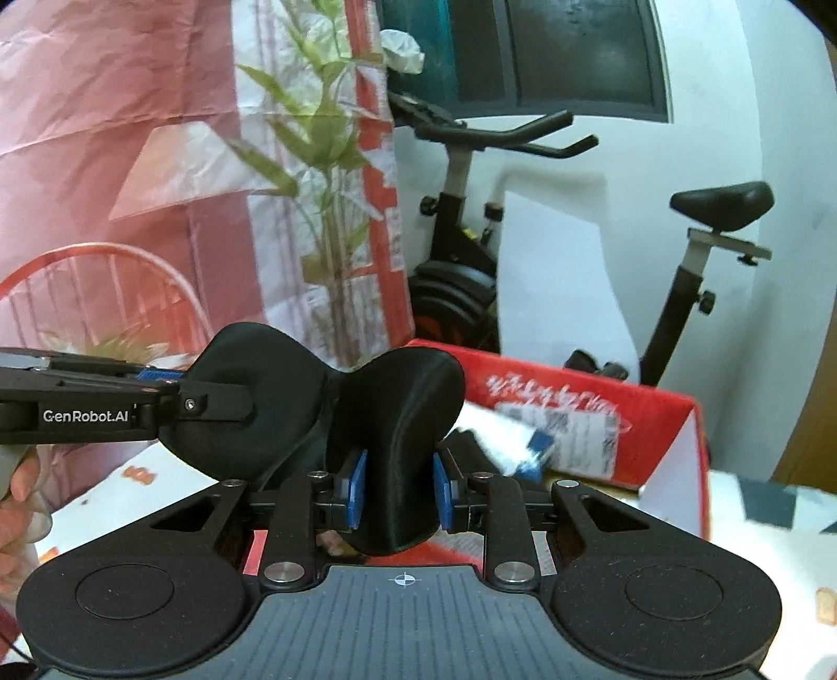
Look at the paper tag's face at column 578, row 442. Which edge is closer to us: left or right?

right

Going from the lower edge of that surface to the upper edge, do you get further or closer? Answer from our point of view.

closer

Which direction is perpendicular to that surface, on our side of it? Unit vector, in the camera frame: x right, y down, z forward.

(-0.51, 0.31, -0.80)

